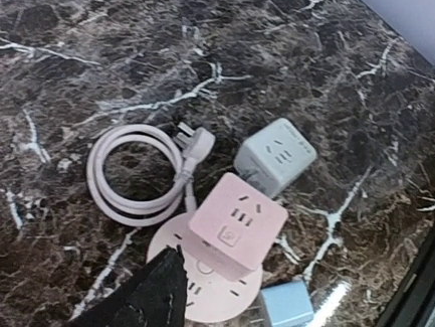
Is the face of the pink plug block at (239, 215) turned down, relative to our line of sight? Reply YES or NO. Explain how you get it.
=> Normal (right, down, forward): x=0.20, y=-0.45, z=-0.87
Result: NO
